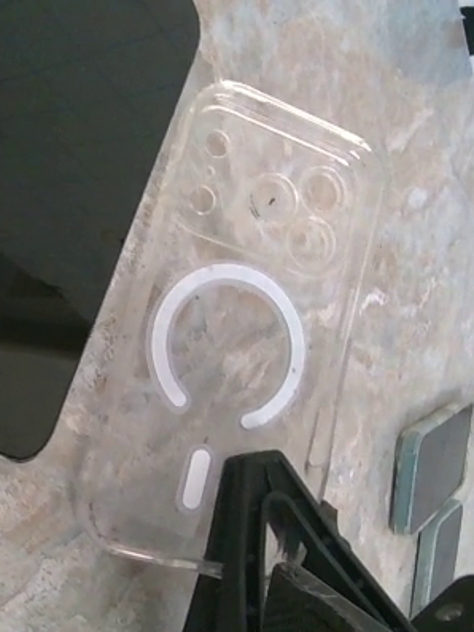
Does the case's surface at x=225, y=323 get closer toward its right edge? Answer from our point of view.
No.

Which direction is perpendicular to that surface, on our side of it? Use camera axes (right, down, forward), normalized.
(0.87, 0.06, -0.50)

